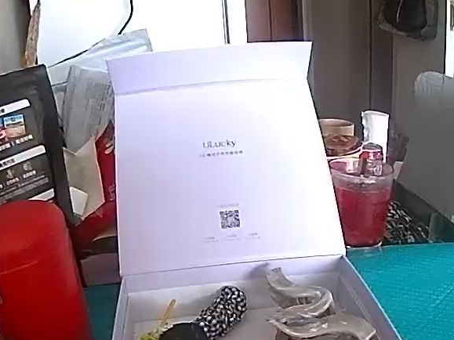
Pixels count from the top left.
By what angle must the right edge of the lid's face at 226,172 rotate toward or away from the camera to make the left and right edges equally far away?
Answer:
Turn it 1° toward the camera
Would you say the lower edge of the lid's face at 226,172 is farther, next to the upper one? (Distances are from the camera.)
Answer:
No
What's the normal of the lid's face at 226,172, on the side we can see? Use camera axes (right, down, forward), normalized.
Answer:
[0.02, -0.49, -0.87]
